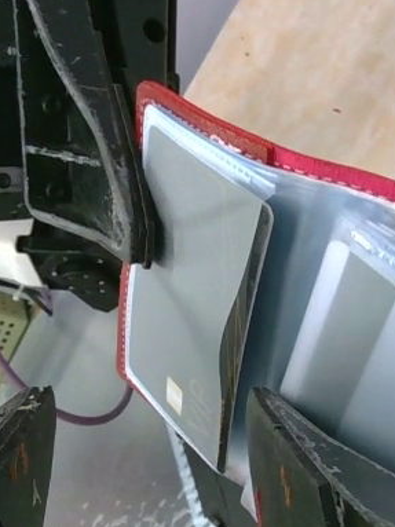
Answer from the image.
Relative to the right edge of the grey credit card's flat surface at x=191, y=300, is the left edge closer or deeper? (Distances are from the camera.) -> deeper
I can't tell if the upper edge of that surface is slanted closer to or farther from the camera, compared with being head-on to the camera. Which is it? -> closer
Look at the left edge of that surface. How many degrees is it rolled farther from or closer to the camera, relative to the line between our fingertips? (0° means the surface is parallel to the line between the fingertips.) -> farther by 58 deg
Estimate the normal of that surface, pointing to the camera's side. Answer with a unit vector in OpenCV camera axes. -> x=-0.81, y=0.20, z=-0.55
